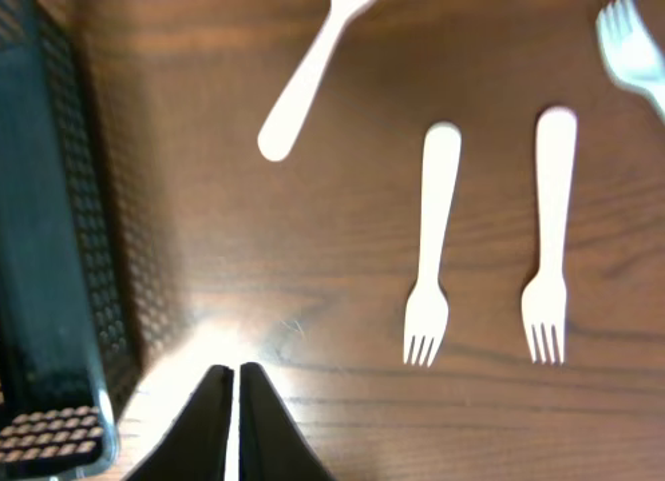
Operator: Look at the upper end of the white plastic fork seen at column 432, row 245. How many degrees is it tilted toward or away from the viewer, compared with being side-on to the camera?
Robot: 3 degrees toward
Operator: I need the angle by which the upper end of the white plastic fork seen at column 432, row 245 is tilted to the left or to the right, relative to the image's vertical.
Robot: 5 degrees right
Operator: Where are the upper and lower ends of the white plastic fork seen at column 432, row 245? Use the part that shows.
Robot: column 442, row 123 and column 420, row 365
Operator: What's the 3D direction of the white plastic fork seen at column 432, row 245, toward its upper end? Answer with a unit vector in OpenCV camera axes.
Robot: [0.08, -1.00, -0.05]
